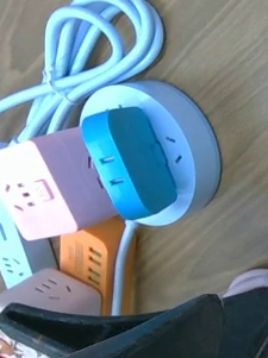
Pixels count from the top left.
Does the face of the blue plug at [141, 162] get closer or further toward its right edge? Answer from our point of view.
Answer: Further.
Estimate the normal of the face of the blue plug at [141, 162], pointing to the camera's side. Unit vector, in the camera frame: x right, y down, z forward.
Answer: [0.82, -0.29, -0.49]
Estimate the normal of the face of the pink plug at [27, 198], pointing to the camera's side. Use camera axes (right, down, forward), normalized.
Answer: [-0.69, 0.32, -0.65]
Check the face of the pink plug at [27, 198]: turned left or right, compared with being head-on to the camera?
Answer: Left.
